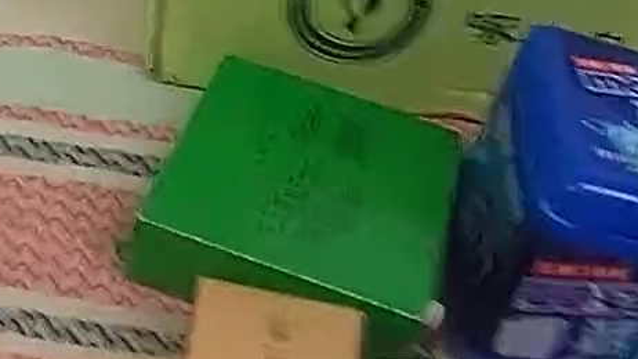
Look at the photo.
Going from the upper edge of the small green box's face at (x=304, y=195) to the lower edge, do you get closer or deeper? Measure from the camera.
closer
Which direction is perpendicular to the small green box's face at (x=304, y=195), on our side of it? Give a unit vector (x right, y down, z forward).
[0.21, -0.69, -0.69]
